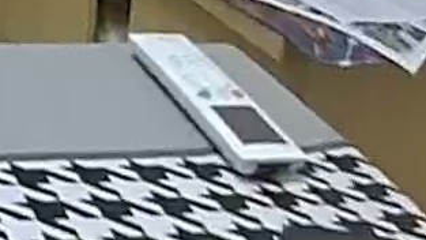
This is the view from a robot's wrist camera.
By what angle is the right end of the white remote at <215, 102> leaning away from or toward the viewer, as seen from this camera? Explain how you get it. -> Ends: right <292, 178>; left <136, 28>
Axis, left to right (right, down, forward): [0.48, 0.45, -0.76]
Result: 51 degrees toward the viewer
